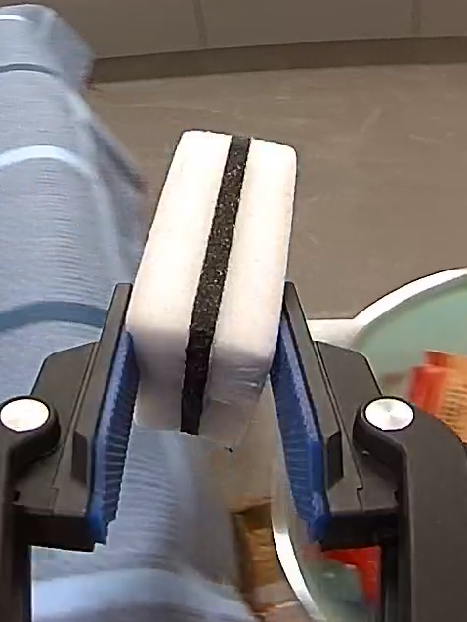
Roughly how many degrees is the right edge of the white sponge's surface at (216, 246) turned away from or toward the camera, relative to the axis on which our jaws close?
1° away
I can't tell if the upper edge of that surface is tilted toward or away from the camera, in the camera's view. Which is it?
Away
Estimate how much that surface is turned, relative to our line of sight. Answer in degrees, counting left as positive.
-4
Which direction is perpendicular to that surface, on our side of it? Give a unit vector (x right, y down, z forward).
x=0.07, y=-0.53, z=-0.85
